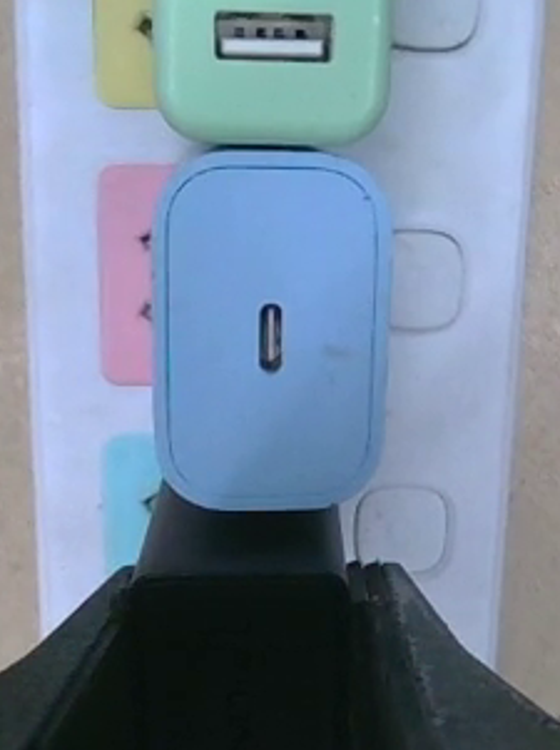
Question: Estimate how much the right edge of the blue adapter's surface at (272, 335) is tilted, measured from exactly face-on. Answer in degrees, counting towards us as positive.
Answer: -2

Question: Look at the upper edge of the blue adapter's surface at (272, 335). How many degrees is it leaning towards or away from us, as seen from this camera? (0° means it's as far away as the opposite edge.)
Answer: towards us by 7°

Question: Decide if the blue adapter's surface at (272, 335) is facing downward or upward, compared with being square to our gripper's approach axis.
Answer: upward

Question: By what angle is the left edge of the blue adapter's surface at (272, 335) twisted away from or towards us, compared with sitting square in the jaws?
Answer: towards us by 4°

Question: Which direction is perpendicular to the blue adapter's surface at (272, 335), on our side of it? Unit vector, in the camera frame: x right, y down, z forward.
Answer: [0.04, 0.15, -0.99]

